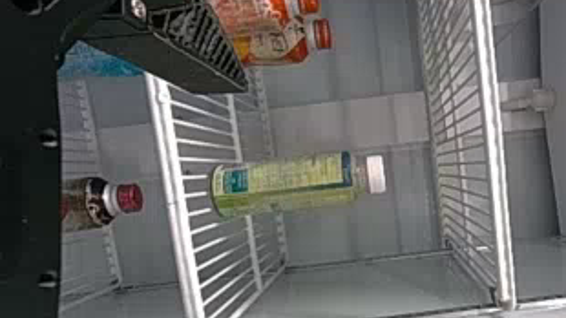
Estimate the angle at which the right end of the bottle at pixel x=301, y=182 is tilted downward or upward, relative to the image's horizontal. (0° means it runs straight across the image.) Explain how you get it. Ends: right x=383, y=170; left x=212, y=196
Result: Up by 9°
